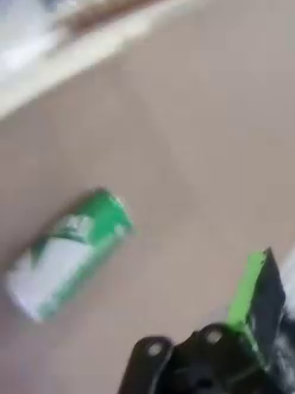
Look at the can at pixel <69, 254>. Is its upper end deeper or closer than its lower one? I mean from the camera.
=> Deeper.
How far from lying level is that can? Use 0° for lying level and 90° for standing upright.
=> 1°.
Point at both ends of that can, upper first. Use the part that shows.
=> <121, 203> and <19, 307>
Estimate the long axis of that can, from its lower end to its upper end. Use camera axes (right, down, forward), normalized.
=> x=0.67, y=-0.62, z=0.41
